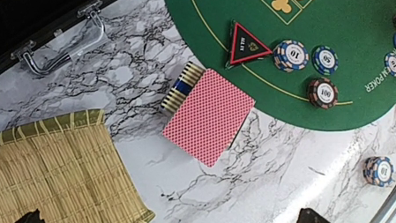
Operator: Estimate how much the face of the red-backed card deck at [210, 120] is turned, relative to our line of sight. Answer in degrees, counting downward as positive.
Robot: -10
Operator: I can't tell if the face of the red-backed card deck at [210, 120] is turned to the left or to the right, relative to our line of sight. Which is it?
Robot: Right.
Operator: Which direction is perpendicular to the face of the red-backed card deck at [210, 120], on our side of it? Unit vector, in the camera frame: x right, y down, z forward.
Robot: (0.15, -0.20, -0.97)
